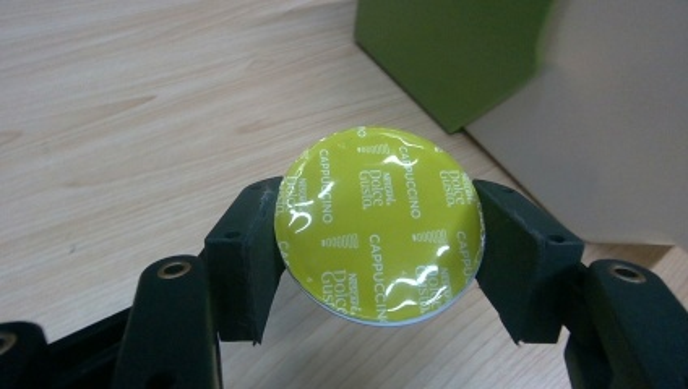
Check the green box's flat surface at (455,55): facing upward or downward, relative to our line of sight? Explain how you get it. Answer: Normal (right, down, forward): [-0.85, 0.37, -0.36]
Result: down
